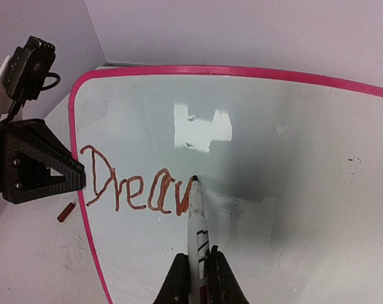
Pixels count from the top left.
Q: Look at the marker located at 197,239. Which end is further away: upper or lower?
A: the upper end
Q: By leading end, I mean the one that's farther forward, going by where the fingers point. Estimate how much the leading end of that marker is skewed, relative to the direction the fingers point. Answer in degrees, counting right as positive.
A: -1
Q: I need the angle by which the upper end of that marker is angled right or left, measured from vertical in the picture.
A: 2 degrees left
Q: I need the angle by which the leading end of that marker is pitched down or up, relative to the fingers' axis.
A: 0 degrees
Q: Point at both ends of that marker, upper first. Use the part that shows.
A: 195,175 and 200,303
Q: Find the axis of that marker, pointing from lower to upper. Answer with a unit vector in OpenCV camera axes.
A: x=0.00, y=-0.45, z=0.89
